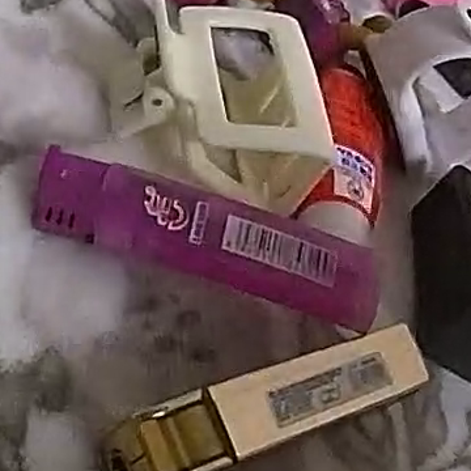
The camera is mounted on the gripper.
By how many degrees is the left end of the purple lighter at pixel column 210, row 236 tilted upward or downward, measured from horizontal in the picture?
up by 19 deg
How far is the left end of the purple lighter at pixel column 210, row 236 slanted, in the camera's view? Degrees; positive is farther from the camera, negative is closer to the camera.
-7
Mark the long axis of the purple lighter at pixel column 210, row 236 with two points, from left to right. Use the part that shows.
column 36, row 183 and column 379, row 300
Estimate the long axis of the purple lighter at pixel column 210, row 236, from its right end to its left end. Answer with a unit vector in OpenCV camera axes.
(-0.94, -0.30, -0.15)
